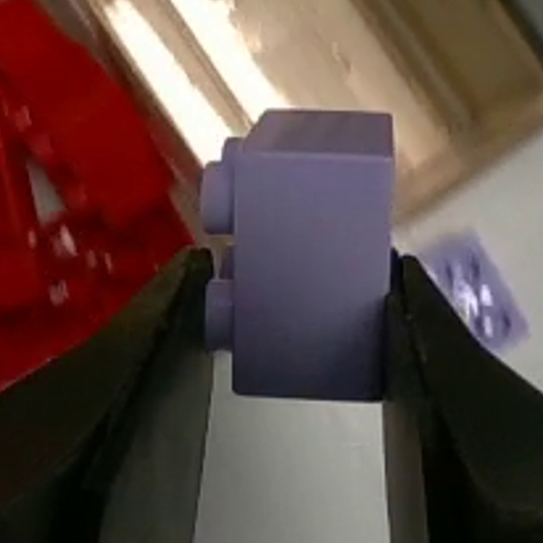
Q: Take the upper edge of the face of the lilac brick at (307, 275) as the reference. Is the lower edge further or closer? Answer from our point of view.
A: Further
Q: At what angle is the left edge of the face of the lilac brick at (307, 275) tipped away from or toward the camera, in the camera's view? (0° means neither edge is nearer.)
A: Away by 2 deg
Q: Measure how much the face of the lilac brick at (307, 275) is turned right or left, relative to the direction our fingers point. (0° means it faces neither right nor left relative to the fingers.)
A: 0 deg
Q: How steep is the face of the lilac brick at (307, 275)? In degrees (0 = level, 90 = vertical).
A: 17 deg
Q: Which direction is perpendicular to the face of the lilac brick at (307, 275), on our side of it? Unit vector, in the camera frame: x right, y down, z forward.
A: (-0.08, 0.26, -0.96)
